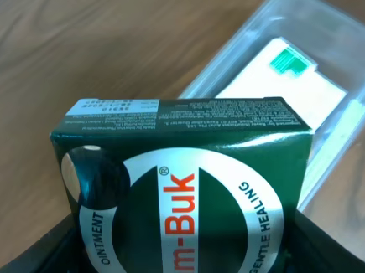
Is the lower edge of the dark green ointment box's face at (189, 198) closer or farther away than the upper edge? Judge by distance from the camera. Farther away
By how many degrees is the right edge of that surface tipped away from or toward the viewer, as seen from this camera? Away by 4 degrees
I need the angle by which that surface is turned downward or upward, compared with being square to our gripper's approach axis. Up by 7 degrees
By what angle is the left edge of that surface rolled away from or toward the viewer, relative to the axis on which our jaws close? Toward by 1 degree
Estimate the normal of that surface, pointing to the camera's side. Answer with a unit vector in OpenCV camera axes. x=0.04, y=0.37, z=-0.93
